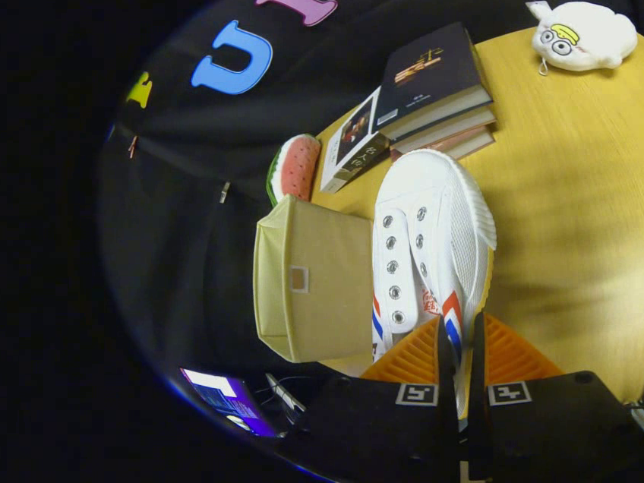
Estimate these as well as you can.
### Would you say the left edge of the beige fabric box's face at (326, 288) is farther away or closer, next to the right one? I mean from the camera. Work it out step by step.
Normal (right, down, forward): (0.53, -0.12, -0.84)
Result: closer

